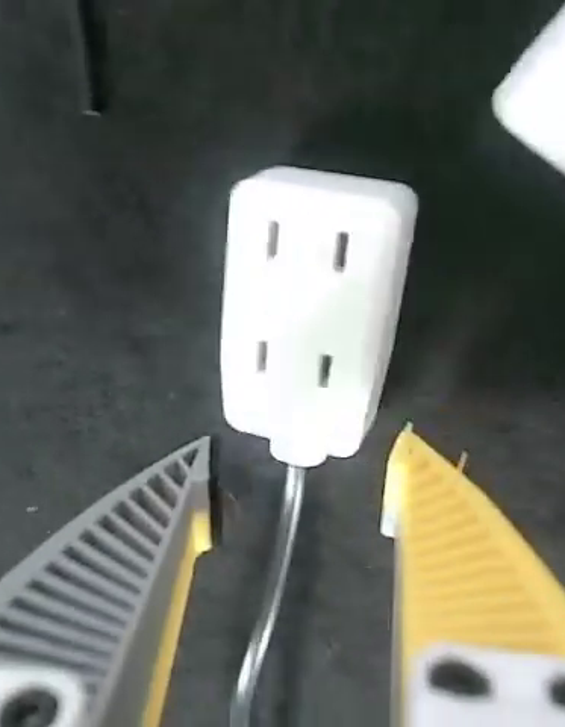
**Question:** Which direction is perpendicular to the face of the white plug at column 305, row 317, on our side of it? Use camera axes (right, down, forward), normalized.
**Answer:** x=-0.32, y=0.34, z=-0.88

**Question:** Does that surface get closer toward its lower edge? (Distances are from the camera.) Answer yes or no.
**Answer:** No

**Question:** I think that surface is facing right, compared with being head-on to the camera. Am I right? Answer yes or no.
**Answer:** No

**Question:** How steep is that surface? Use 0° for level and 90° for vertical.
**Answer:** 3 deg

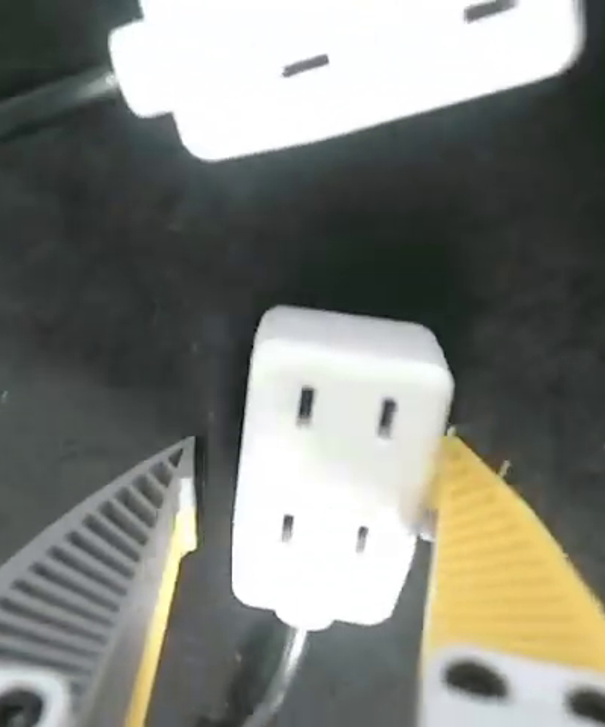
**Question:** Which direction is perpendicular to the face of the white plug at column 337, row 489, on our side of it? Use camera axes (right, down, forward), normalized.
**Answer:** x=-0.06, y=0.45, z=-0.89

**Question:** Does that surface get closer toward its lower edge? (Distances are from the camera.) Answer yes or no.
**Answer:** No

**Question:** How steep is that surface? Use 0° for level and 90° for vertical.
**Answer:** 3 deg

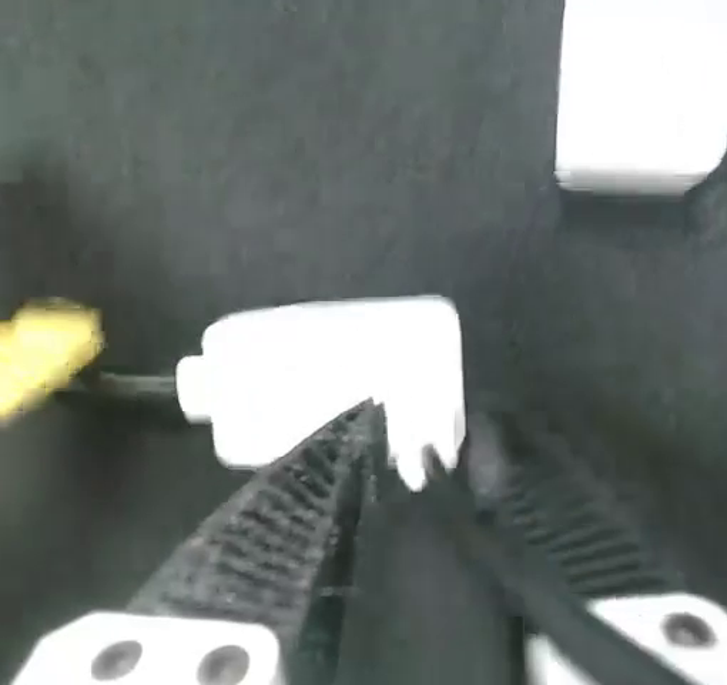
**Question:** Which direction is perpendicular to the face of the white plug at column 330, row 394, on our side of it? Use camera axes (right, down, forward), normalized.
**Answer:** x=-0.29, y=0.02, z=-0.96

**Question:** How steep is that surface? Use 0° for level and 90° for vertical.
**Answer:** 5 deg

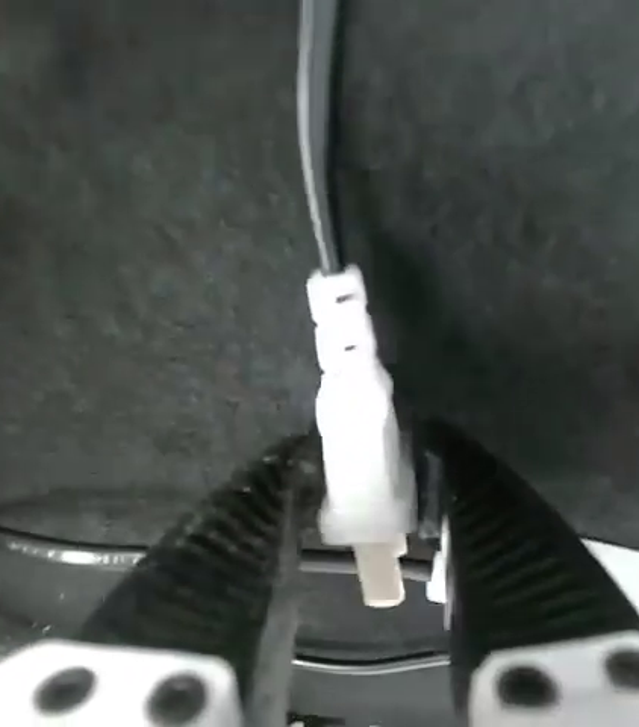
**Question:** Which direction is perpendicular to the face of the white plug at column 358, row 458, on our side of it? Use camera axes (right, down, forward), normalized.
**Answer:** x=-0.14, y=0.44, z=-0.89

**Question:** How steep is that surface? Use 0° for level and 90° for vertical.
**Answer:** 18 deg

